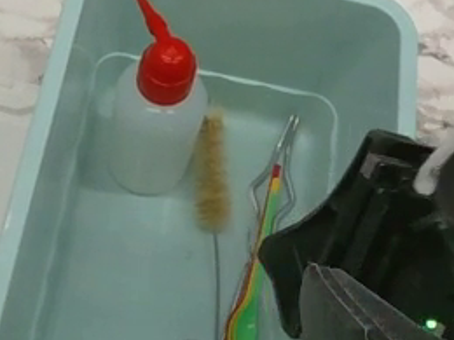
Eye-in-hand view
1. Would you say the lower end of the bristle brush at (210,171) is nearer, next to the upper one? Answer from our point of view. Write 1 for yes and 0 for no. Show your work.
Ends: lower (211,232); upper (210,109)
Axis, upper to lower (right, down, forward): [0.02, 0.95, -0.31]
Result: 1
